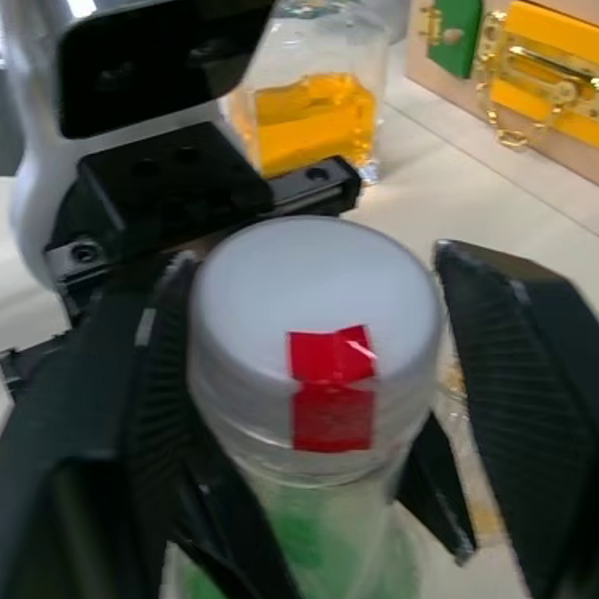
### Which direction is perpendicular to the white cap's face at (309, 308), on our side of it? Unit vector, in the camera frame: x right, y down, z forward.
x=0.04, y=-0.68, z=-0.73

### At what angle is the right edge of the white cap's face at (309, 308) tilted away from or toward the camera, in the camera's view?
4° away from the camera

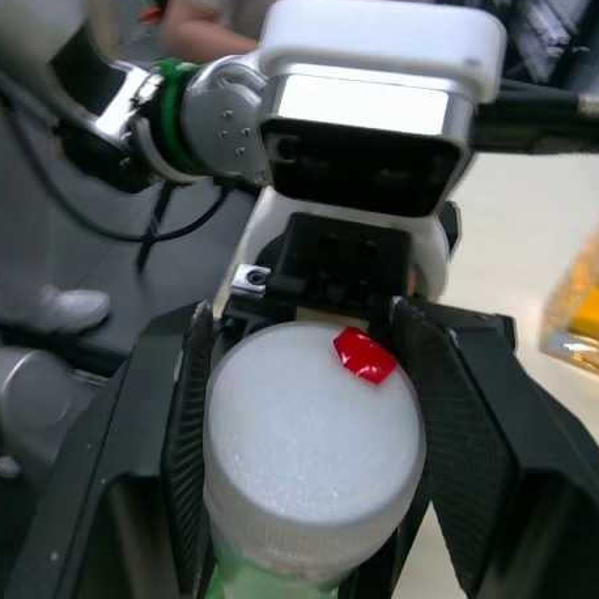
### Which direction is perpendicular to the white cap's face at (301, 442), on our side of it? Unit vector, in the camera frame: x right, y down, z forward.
x=0.13, y=-0.64, z=-0.76

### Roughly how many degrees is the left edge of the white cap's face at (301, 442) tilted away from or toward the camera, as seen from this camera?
9° toward the camera

